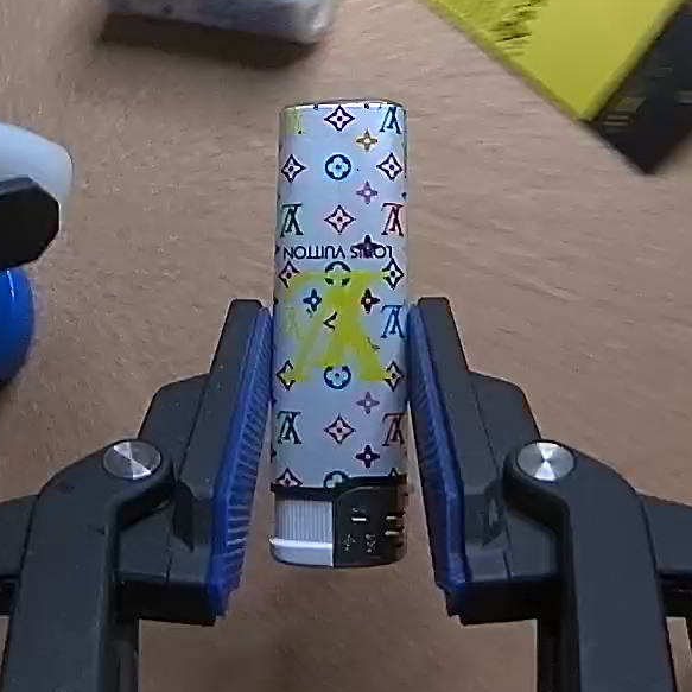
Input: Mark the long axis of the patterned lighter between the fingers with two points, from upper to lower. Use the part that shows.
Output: (x=347, y=100) and (x=327, y=567)
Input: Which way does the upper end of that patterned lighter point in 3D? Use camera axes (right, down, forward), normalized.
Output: [0.04, -1.00, 0.03]
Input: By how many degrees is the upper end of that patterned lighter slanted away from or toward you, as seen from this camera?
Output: away by 3°
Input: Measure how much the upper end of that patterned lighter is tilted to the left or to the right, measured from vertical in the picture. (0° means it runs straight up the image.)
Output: right by 2°
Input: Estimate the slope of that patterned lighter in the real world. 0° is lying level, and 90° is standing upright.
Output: 6°
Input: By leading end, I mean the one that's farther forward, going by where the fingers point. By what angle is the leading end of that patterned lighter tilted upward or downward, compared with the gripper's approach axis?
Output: up by 57°
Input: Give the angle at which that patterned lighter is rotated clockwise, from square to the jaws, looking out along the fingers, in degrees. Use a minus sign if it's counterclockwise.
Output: 3
